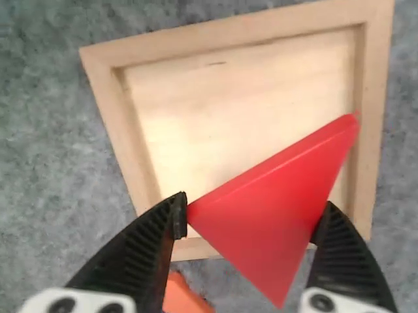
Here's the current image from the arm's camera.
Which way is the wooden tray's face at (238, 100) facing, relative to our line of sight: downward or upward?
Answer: downward
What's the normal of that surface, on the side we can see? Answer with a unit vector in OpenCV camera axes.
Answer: x=-0.06, y=0.47, z=-0.88
